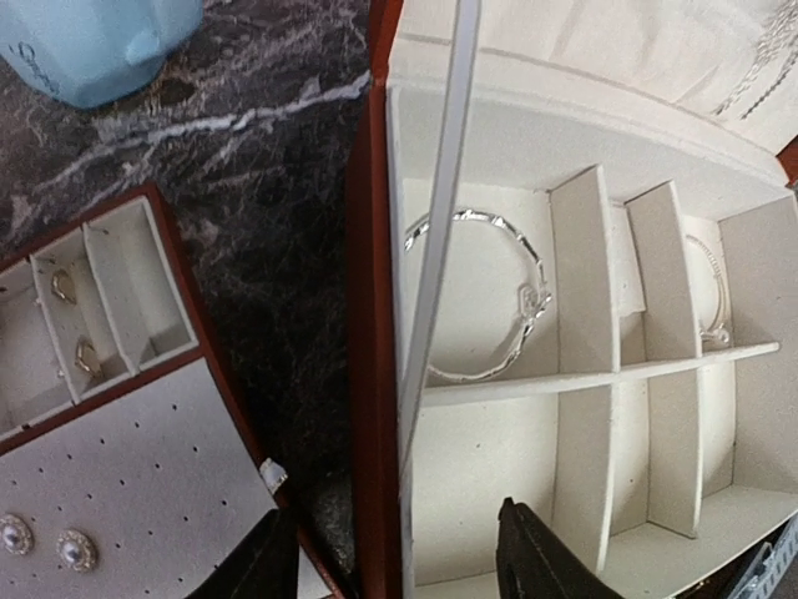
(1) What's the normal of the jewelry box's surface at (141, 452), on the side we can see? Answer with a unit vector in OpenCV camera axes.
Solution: (0.22, -0.18, -0.96)
